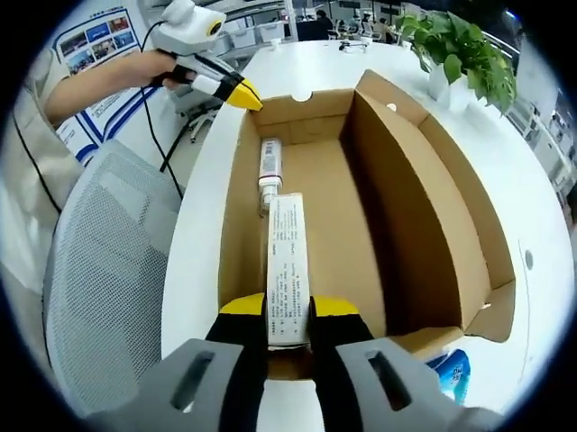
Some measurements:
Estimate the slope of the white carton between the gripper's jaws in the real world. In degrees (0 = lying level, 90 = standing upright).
4°

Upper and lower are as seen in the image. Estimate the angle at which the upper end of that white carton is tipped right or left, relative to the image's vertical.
left by 1°

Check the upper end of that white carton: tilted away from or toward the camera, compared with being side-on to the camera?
away from the camera

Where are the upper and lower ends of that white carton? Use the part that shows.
column 287, row 193 and column 288, row 346

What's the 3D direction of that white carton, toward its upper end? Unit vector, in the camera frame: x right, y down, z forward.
(-0.01, -0.83, 0.56)

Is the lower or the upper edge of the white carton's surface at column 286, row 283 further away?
the upper edge

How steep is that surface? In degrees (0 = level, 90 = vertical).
7°

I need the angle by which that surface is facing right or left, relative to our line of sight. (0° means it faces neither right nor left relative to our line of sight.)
left by 5°

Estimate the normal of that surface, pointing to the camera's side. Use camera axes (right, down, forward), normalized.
(-0.07, -0.57, -0.82)

